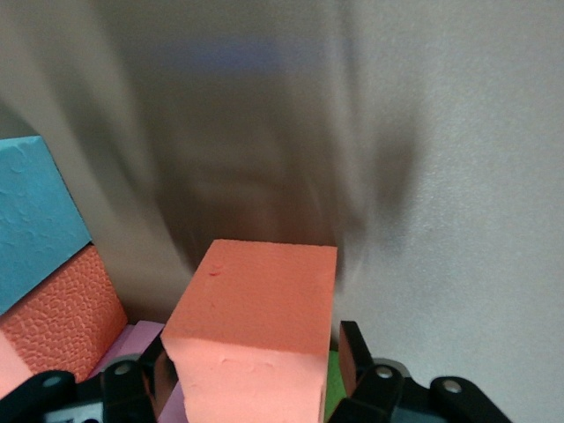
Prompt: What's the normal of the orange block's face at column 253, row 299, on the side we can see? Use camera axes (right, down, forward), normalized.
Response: x=0.00, y=-0.86, z=-0.51

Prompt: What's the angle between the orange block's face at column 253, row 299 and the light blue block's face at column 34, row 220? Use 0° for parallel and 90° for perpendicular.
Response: 82°

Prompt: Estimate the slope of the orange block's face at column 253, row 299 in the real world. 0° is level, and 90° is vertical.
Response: 90°

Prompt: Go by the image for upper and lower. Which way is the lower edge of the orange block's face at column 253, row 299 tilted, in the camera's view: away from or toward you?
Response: toward

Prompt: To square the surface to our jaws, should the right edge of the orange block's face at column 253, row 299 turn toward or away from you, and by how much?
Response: turn it 1° toward me

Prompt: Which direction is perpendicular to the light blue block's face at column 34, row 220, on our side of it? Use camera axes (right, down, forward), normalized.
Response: x=0.97, y=-0.02, z=-0.26

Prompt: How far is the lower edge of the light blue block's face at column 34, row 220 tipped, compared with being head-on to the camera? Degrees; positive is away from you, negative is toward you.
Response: -1

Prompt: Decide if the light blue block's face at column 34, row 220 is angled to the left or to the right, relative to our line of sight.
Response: right

